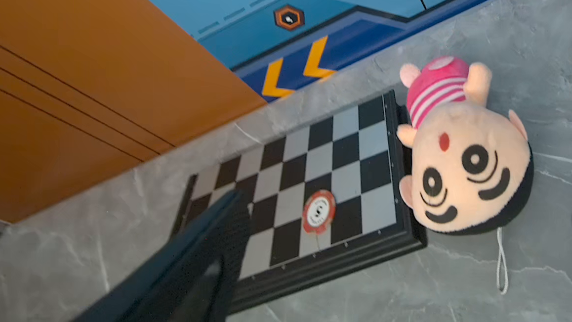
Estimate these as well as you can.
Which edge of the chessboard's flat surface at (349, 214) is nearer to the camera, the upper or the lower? lower
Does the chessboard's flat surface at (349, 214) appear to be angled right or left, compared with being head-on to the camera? left
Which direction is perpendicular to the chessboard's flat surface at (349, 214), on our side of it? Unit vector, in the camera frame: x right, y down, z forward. (-0.61, -0.42, -0.67)
